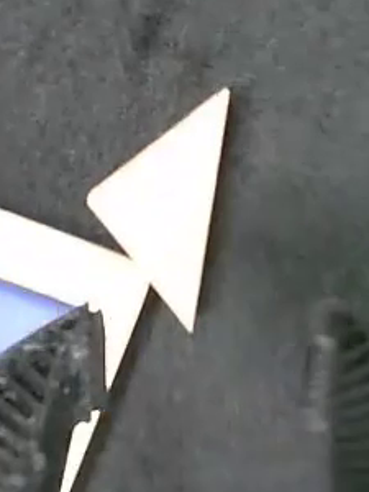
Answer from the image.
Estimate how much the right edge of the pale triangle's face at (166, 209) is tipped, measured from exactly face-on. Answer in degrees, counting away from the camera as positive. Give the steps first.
Normal (right, down, forward): (0.01, 0.27, -0.96)
Result: -1
